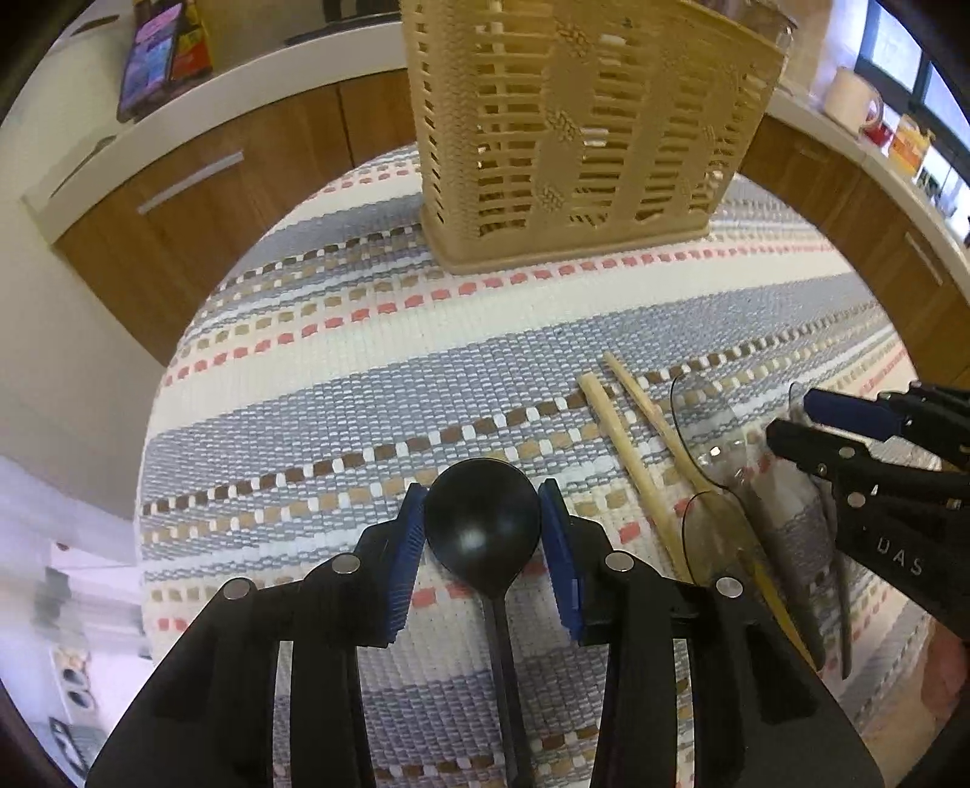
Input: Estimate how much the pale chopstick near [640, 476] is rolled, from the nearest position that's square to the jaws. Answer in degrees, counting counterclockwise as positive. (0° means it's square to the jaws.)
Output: 30
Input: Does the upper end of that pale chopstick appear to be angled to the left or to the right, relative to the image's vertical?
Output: To the left.
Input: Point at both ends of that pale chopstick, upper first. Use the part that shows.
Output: [582, 374] and [690, 580]
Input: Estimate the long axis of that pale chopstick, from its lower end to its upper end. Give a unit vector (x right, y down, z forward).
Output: [-0.42, -0.83, 0.36]
